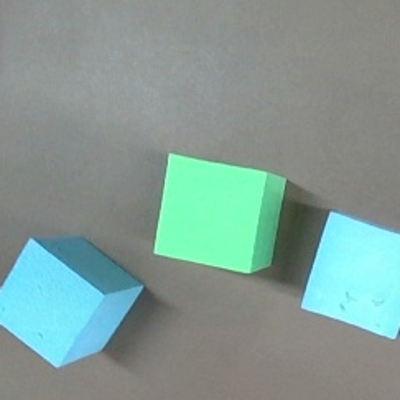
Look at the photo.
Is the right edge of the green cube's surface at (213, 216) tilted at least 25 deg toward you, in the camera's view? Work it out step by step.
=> Normal (right, down, forward): x=-0.29, y=-0.03, z=-0.96
Result: No
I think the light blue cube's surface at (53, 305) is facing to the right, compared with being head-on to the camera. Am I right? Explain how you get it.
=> Normal (right, down, forward): x=-0.30, y=-0.02, z=-0.95
Result: No
